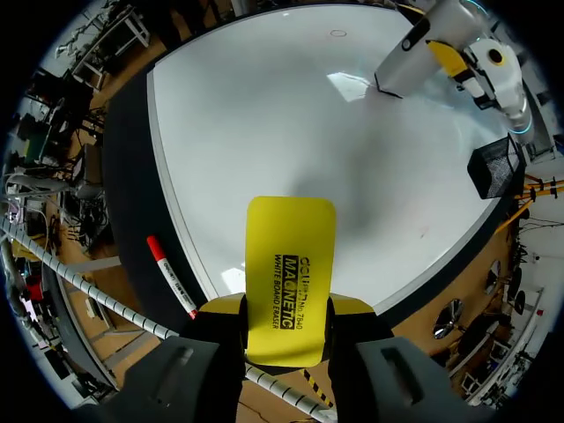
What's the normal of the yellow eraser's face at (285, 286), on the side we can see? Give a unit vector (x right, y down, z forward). x=-0.03, y=-0.14, z=-0.99
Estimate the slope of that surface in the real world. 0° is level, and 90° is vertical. 6 degrees
